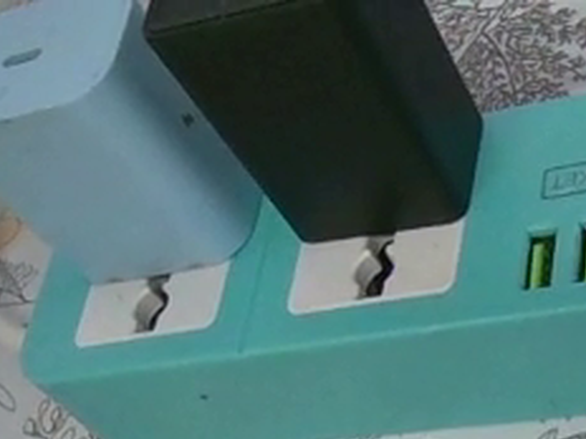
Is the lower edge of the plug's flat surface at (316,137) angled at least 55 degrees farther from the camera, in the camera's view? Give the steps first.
Normal (right, down, forward): [-0.19, 0.76, -0.62]
Result: no
